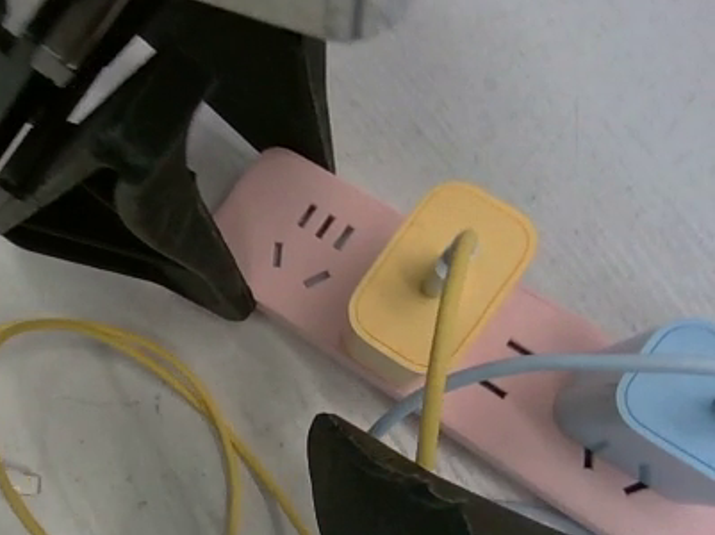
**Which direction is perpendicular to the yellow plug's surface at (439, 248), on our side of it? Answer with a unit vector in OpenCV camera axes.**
x=0.03, y=-0.25, z=-0.97

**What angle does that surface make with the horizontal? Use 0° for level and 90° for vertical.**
3°

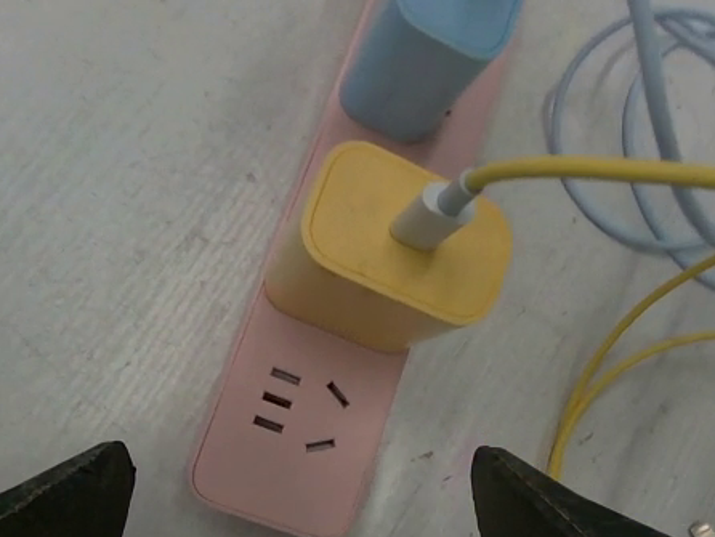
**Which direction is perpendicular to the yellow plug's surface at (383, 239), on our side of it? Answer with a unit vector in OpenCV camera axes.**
x=0.27, y=-0.23, z=-0.94

